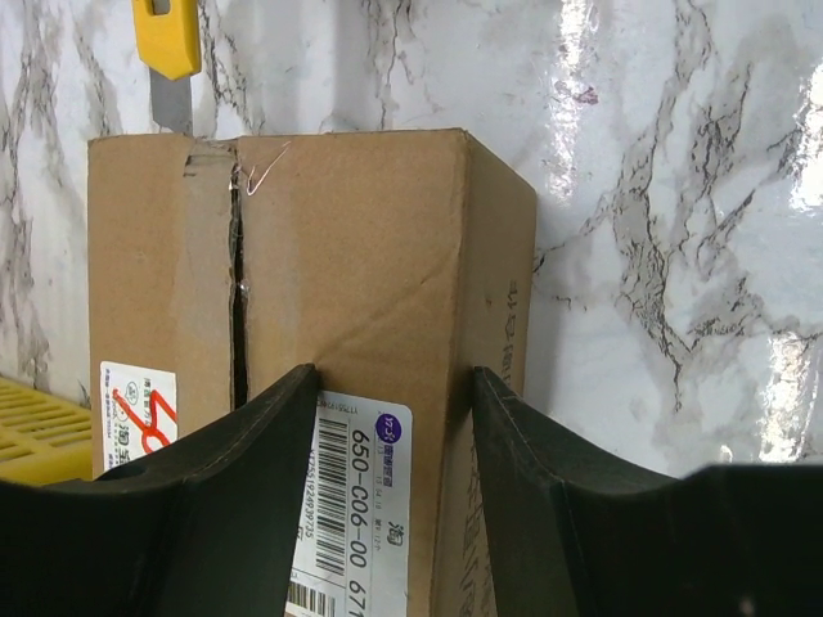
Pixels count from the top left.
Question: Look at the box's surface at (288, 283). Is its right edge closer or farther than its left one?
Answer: Closer

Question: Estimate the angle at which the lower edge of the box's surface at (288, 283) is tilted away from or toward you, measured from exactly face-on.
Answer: 1° away

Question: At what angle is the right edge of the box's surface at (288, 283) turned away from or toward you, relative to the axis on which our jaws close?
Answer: 22° toward

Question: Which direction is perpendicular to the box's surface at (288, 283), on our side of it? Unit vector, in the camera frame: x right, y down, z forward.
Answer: [-0.39, 0.06, -0.92]

